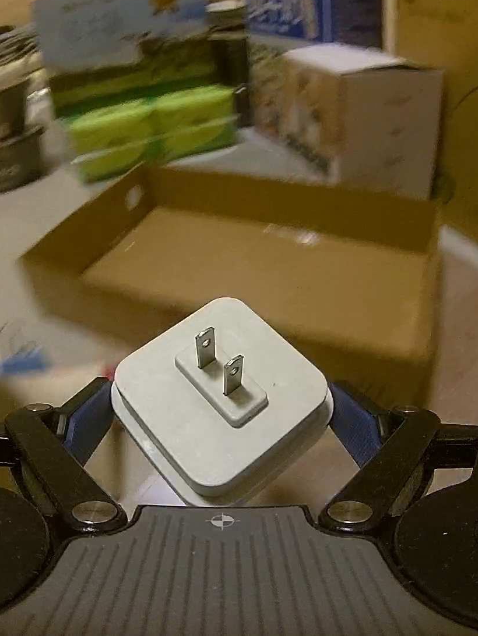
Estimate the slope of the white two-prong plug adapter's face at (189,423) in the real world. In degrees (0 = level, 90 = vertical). 10 degrees
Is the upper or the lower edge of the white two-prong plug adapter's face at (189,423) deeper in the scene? The upper edge
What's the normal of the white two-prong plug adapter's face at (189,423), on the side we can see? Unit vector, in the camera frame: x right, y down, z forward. [-0.04, -0.60, -0.80]
